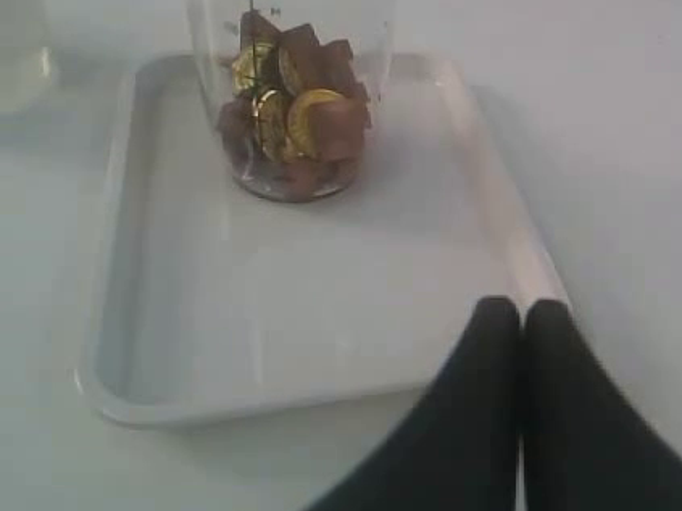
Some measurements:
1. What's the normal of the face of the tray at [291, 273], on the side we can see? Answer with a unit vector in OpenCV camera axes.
(0.02, -0.73, -0.68)
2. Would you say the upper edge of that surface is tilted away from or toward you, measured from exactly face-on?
away
